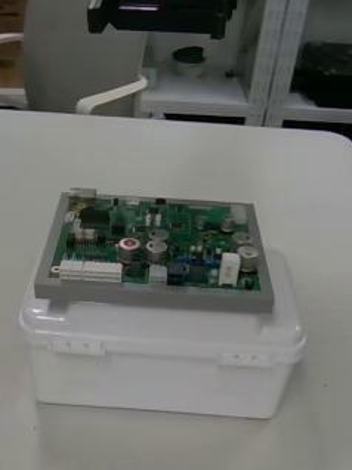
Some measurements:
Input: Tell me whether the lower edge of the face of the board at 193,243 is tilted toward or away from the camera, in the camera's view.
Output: Toward.
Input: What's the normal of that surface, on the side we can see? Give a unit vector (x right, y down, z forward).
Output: x=0.06, y=-0.82, z=-0.56
